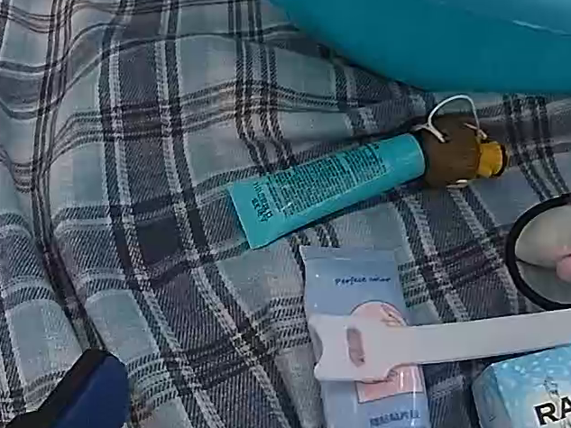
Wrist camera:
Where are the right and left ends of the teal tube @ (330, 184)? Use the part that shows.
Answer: (421, 147) and (240, 222)
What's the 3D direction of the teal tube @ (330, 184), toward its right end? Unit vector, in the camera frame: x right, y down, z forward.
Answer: x=0.92, y=-0.39, z=0.05
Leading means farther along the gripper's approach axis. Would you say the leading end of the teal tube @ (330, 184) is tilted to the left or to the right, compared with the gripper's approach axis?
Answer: right
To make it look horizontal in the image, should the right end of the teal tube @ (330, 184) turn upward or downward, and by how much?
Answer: turn it down by 23 degrees
